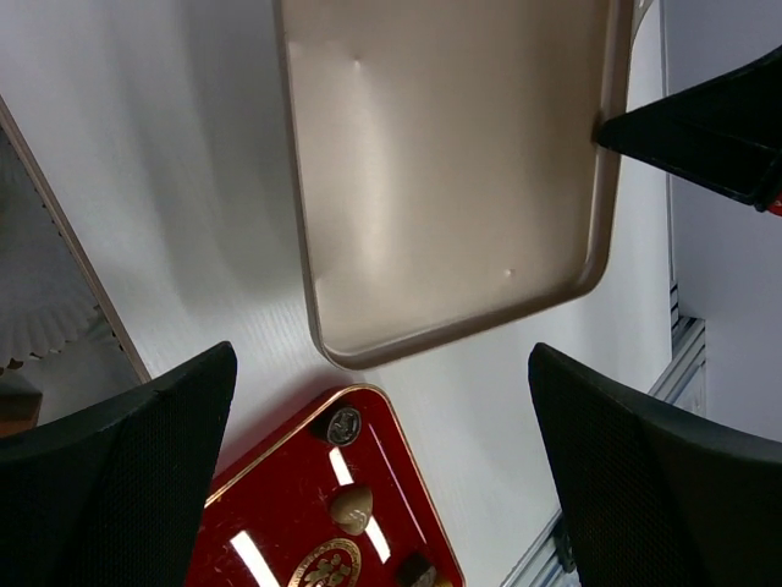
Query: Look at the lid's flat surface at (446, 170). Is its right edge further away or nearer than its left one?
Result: further away
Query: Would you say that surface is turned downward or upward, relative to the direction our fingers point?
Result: upward
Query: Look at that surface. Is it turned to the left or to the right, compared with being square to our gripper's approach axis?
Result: to the right
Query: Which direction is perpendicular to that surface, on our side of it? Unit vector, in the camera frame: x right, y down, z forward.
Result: (0.53, 0.24, -0.81)
